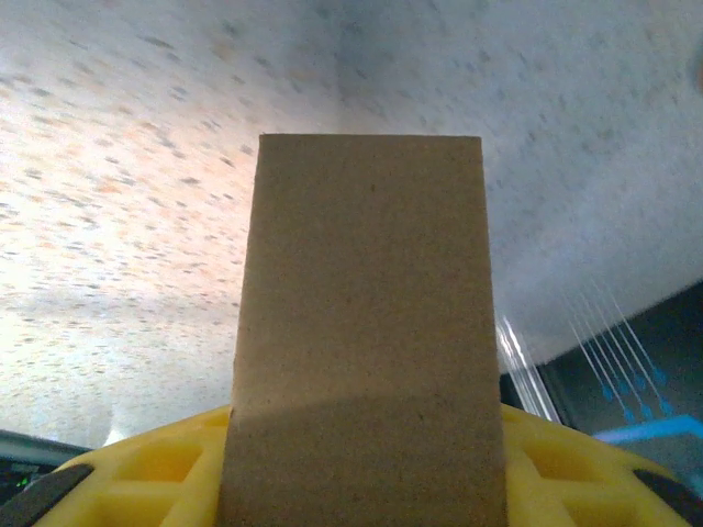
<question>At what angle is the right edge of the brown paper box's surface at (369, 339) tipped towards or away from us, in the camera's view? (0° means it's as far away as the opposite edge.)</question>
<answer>3° away from us</answer>
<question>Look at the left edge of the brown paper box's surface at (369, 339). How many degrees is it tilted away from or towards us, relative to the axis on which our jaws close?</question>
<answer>2° towards us</answer>
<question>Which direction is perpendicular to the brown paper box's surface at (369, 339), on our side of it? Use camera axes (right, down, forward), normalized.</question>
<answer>[0.02, -0.27, -0.96]</answer>
